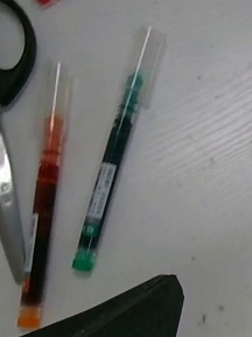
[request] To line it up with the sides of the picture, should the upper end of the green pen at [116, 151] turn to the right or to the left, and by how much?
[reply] turn it 18 degrees to the left
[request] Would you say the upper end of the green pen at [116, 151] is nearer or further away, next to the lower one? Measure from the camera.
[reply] further away
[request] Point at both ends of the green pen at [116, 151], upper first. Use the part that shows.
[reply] [156, 30] and [77, 270]
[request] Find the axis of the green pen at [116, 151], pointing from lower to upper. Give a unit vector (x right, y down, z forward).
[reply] (0.29, -0.93, 0.23)
